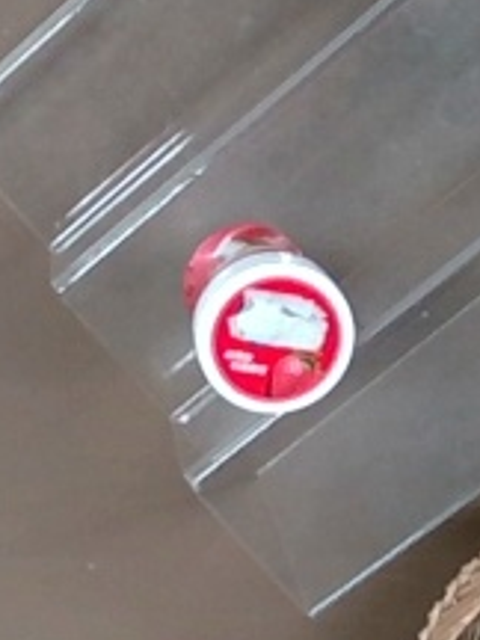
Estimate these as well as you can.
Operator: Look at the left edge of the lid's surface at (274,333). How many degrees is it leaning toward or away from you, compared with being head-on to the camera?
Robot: toward me by 10 degrees
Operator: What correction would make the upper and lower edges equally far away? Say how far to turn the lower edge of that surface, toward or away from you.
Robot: turn it toward me by 15 degrees
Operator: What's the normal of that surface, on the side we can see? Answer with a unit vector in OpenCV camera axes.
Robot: x=0.14, y=0.24, z=-0.96
